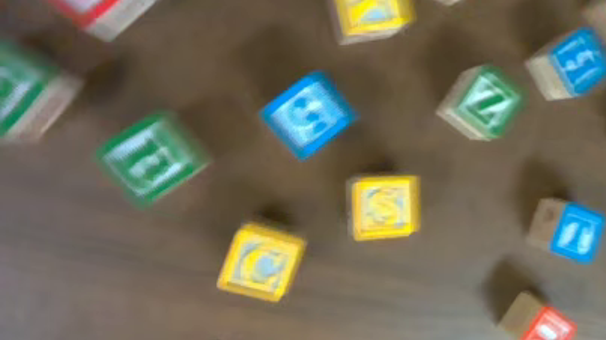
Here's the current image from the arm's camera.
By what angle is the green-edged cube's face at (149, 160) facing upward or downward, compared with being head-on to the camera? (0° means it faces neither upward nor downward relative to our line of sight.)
Down by 3°.
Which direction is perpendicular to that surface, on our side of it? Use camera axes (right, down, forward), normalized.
x=0.02, y=0.07, z=-1.00
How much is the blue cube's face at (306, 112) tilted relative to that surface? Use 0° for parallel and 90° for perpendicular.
2°.
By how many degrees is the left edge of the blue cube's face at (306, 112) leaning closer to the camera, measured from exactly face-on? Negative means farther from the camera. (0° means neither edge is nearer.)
3
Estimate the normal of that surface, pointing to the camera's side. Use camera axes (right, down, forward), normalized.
x=0.05, y=0.09, z=-1.00
